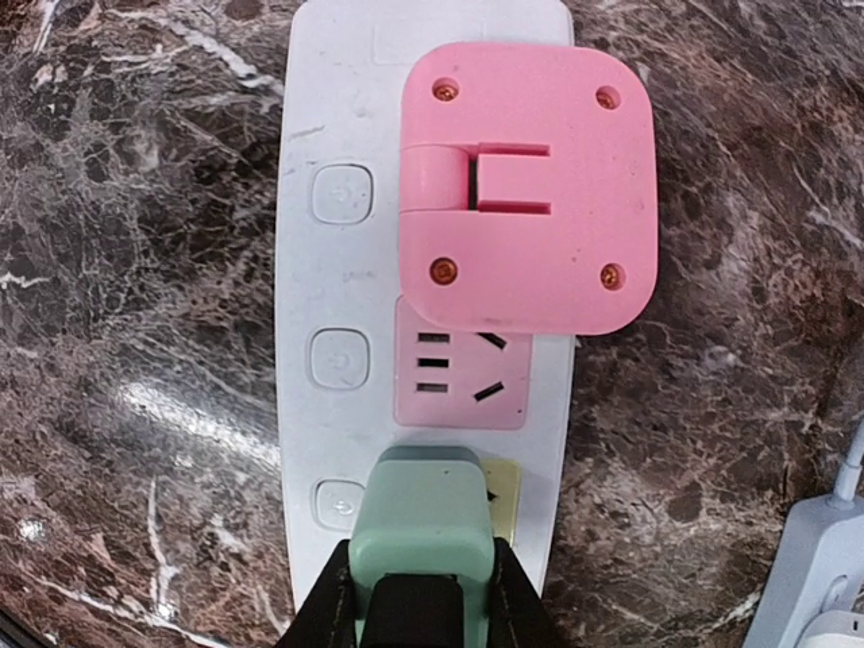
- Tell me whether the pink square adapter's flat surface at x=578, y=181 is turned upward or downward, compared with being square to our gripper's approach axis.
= upward
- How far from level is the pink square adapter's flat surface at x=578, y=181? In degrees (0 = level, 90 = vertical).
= 2°
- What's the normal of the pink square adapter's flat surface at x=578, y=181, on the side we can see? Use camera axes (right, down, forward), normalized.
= x=-0.02, y=0.13, z=-0.99
